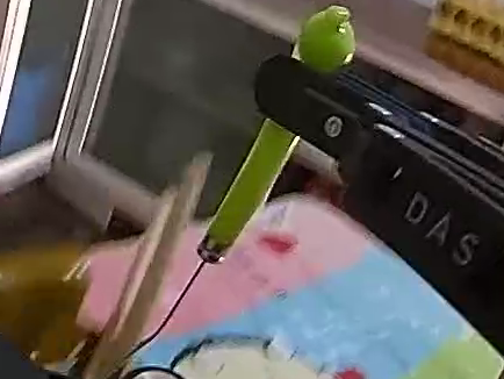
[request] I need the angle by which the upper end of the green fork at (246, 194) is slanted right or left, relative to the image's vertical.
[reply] 30° right
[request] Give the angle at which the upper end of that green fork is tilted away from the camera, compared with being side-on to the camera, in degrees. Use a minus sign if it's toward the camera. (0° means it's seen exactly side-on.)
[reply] -23
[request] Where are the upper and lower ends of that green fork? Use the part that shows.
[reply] (282, 126) and (206, 260)
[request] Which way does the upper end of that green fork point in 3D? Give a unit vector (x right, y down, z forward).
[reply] [0.47, -0.80, -0.38]
